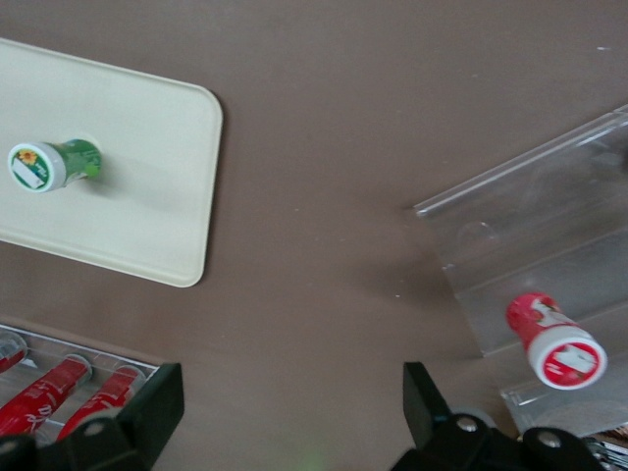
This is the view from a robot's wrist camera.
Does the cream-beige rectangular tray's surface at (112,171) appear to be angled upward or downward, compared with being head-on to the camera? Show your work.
Normal (right, down, forward): [-0.13, 0.33, -0.94]
Result: Down
